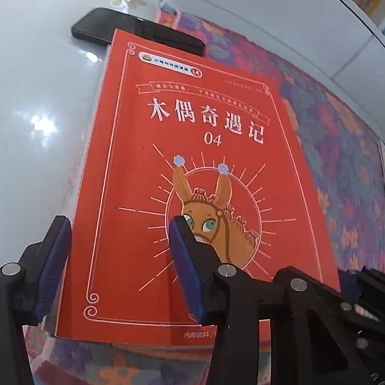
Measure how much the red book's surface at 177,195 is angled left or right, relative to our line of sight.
Right by 23 degrees.
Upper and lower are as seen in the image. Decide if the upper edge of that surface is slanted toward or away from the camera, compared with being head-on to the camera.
Away.
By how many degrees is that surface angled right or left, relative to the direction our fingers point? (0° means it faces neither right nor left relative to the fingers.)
Right by 12 degrees.
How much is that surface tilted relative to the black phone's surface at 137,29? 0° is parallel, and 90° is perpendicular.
4 degrees.
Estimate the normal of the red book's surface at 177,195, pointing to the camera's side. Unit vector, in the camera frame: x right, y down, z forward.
(0.42, -0.36, -0.84)
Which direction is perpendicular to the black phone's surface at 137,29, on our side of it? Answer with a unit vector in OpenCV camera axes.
(0.35, -0.34, -0.87)
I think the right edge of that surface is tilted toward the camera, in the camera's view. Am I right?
No.
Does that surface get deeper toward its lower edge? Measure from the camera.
No.
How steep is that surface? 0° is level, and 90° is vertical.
4 degrees.
